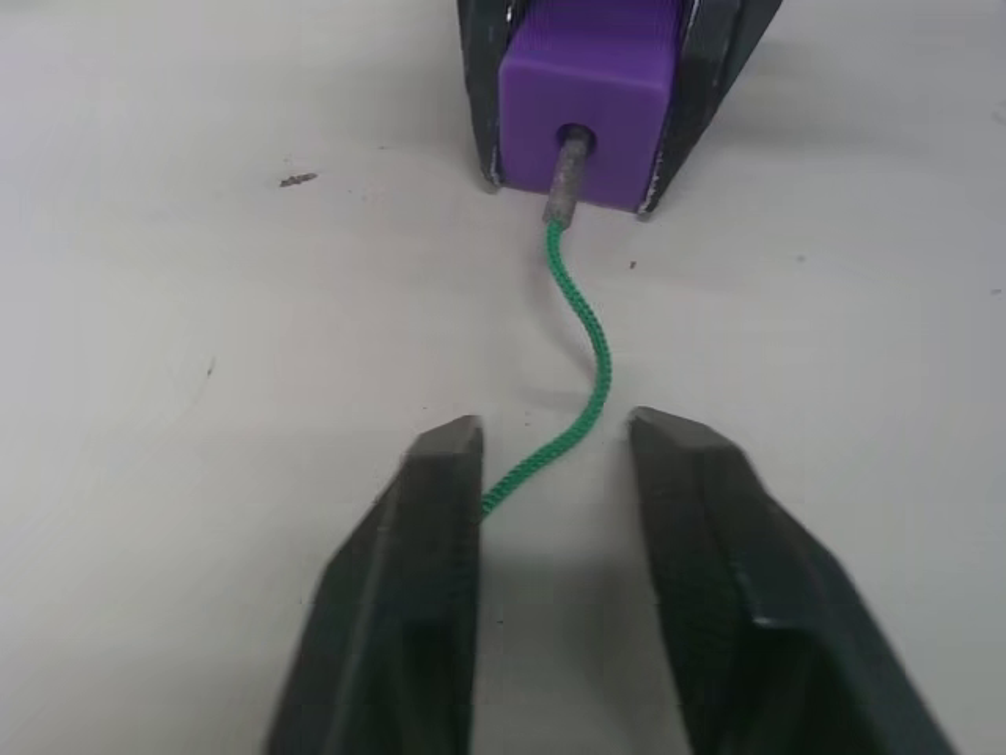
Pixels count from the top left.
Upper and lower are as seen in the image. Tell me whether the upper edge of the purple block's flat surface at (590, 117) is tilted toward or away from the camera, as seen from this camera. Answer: Toward the camera
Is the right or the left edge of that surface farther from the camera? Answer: The left edge
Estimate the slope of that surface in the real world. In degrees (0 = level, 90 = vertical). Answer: 89 degrees
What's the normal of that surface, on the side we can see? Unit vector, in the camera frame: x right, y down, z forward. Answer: (-0.26, 0.84, -0.47)
